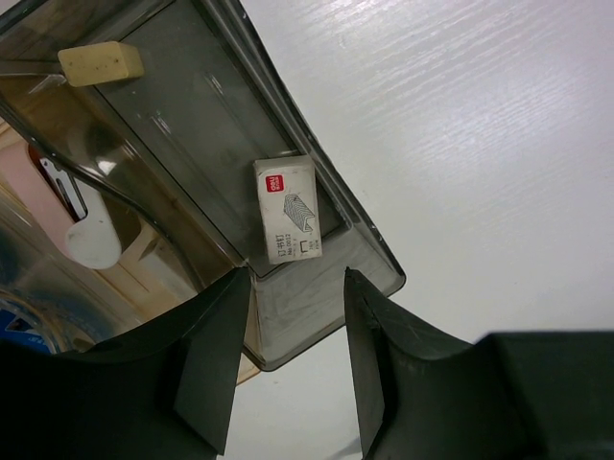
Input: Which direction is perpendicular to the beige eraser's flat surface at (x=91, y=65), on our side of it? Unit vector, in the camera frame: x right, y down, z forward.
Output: [0.29, 0.40, -0.87]
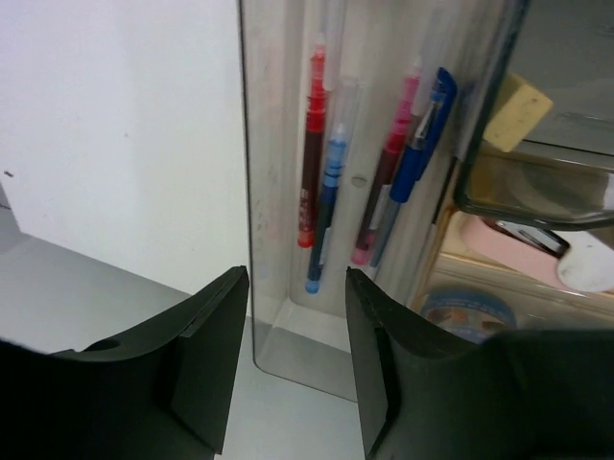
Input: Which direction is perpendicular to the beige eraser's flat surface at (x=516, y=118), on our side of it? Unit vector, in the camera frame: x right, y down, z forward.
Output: [-0.27, 0.48, -0.84]
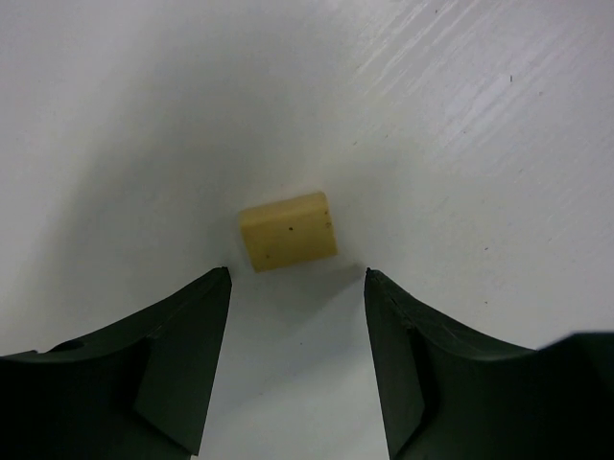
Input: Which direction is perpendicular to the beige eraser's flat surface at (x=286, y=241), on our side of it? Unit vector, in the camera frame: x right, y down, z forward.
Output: [0.04, 0.45, -0.89]
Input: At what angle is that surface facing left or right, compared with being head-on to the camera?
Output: 0°.
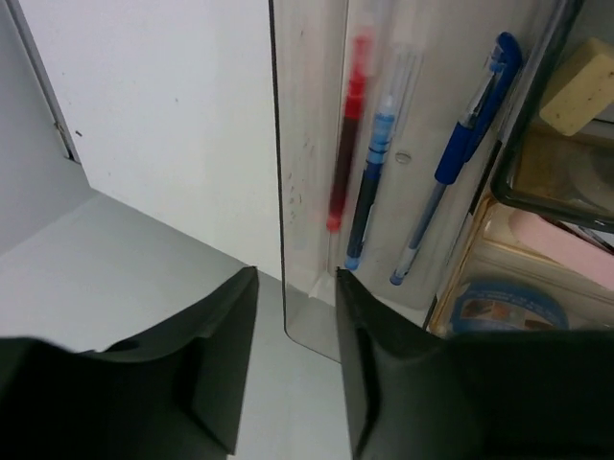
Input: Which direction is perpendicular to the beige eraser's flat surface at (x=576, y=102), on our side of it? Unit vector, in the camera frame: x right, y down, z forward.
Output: [-0.43, 0.53, -0.73]
